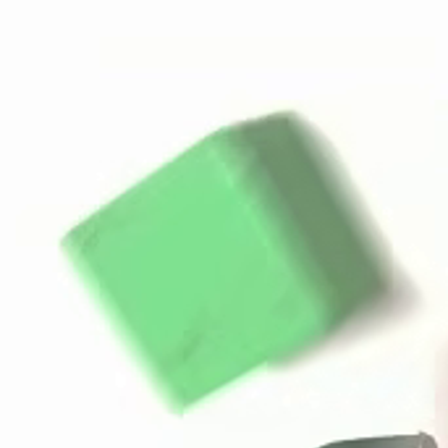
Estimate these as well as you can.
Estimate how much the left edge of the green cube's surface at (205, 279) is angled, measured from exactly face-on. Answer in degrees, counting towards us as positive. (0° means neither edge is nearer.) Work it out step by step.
Normal (right, down, forward): (-0.34, 0.15, -0.93)
Result: -21

